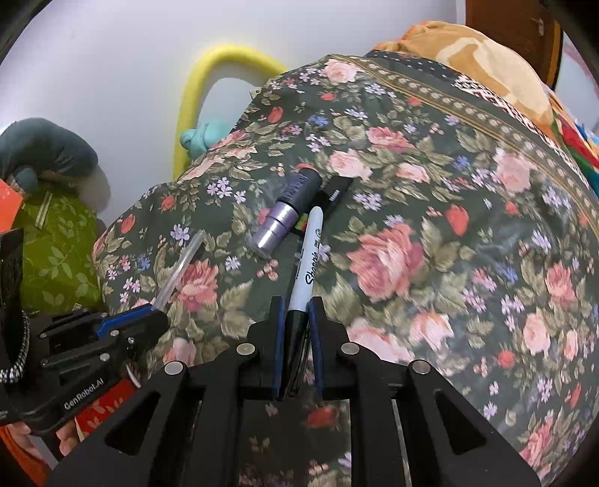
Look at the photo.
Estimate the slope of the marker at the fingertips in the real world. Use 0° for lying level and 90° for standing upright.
18 deg
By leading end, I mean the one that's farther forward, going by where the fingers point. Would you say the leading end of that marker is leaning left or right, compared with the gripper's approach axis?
Right
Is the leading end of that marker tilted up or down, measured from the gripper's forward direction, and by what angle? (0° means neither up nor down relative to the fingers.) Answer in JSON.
{"direction": "up", "degrees": 36}
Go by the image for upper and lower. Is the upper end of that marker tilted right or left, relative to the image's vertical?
Right
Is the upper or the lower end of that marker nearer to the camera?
Lower
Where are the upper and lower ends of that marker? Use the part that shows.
(315, 206) and (285, 399)
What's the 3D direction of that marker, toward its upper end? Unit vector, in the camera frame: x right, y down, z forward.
(0.14, -0.75, 0.65)
